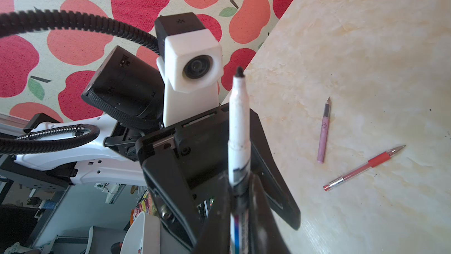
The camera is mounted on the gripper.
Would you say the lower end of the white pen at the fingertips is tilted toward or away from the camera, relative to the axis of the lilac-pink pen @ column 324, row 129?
away
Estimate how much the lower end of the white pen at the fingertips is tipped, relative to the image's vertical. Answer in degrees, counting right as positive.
1
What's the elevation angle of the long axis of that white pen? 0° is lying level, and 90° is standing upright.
35°
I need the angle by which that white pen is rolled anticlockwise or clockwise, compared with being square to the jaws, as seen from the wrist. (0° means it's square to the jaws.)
anticlockwise by 1°
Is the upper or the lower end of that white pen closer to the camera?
upper
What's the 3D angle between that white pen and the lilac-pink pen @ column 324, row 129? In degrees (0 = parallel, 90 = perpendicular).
40°
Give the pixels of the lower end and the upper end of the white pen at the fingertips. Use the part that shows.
column 241, row 253 and column 237, row 66
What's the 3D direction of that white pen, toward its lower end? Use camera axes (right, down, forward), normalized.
[0.04, 0.89, 0.46]
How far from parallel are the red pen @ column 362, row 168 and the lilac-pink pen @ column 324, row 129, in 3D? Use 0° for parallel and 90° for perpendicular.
52°
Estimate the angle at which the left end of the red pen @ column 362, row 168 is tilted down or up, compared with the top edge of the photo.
down by 28°
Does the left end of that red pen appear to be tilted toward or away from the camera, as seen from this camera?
away
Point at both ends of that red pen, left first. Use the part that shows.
column 323, row 188 and column 405, row 145
